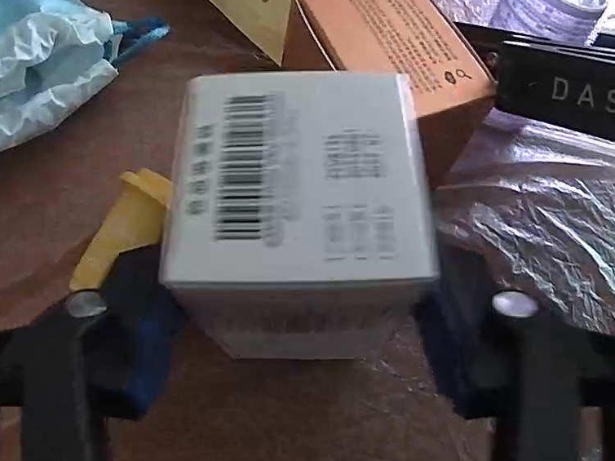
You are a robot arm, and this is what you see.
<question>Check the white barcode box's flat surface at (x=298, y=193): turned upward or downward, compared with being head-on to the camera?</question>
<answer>Up.</answer>
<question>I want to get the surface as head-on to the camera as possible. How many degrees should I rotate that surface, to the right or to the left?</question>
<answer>0 deg.</answer>
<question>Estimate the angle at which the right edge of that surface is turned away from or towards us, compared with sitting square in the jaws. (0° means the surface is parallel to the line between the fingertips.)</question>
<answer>Towards by 1 deg.</answer>
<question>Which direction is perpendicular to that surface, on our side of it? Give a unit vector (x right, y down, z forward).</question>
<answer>(0.01, -0.41, -0.91)</answer>
